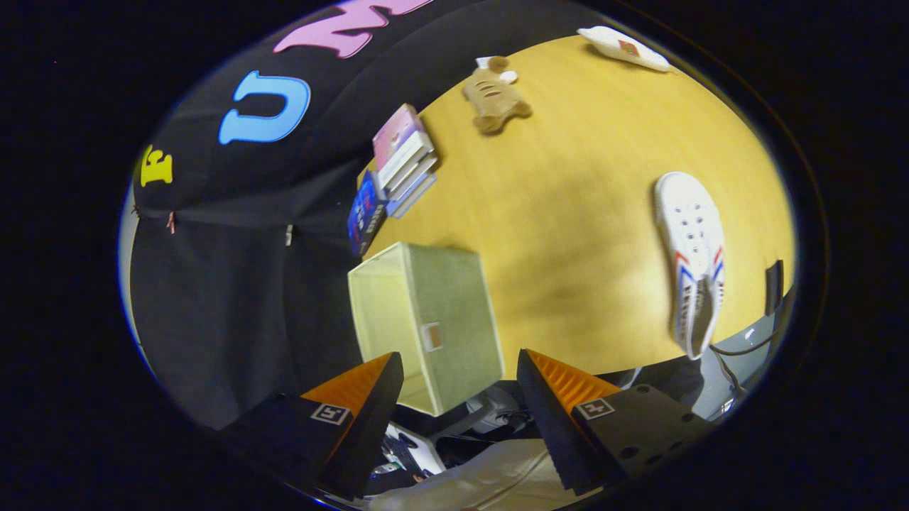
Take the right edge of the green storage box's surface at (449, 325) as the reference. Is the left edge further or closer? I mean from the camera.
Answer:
closer
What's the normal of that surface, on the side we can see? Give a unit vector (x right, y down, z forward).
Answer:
(0.76, -0.24, -0.60)
